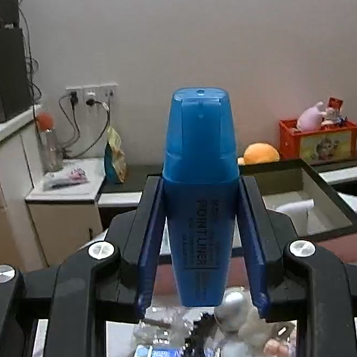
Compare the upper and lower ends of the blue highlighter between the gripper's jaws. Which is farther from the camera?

Lower

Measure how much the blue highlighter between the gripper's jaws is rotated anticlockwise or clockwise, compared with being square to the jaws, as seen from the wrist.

1° anticlockwise

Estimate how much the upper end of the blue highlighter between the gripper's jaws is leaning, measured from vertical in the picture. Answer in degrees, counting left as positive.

0

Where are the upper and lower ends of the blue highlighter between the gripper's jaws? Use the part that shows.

<201, 88> and <200, 306>

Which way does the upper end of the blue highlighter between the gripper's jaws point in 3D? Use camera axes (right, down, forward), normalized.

[-0.03, -0.86, -0.52]

